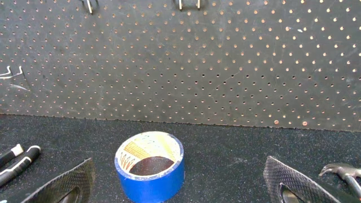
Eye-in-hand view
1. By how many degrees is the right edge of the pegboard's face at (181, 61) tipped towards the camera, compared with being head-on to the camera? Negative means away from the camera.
8
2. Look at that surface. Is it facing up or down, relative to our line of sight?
down
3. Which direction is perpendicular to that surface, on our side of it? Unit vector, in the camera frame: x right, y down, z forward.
x=-0.14, y=0.42, z=-0.90
